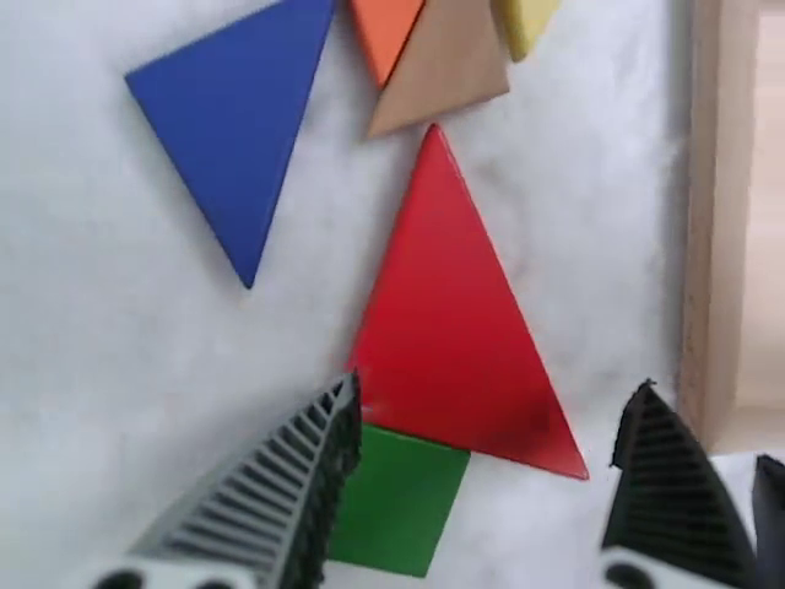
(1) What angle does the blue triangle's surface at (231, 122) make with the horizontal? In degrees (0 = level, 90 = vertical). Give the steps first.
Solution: Normal (right, down, forward): [0.19, 0.18, -0.97]
Up: [0.16, 0.17, -0.97]
Result: 2 degrees
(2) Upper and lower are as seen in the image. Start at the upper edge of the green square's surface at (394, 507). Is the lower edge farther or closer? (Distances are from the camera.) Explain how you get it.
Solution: Normal (right, down, forward): [0.20, 0.23, -0.95]
Result: farther
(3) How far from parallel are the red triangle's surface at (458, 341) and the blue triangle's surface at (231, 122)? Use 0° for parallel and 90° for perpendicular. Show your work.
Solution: Normal (right, down, forward): [0.20, 0.19, -0.96]
Other normal: [0.19, 0.18, -0.97]
Result: 1 degree
